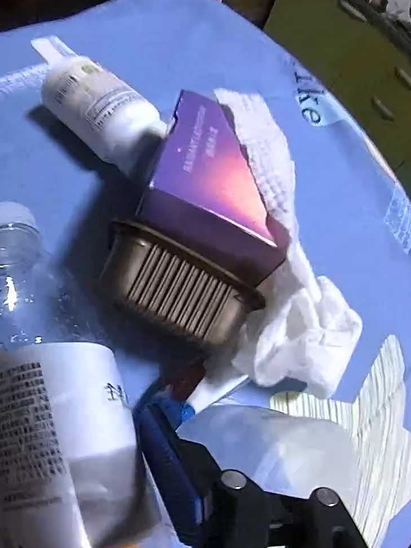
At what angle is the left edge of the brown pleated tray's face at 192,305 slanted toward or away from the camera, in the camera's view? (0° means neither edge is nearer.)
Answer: Toward by 8 deg
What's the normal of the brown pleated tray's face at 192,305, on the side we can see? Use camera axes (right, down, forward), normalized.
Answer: [0.18, -0.02, -0.98]
